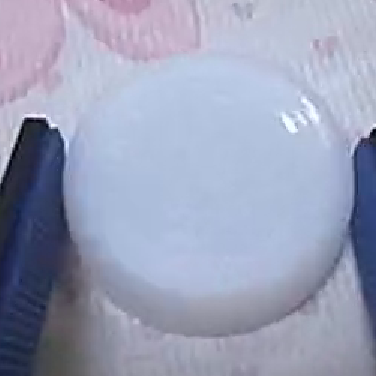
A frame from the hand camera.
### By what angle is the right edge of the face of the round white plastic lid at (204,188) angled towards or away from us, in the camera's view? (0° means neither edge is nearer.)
0 deg

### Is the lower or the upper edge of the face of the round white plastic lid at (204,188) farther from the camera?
The upper edge

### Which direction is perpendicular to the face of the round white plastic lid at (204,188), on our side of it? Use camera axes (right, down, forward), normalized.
x=-0.01, y=-0.28, z=-0.96

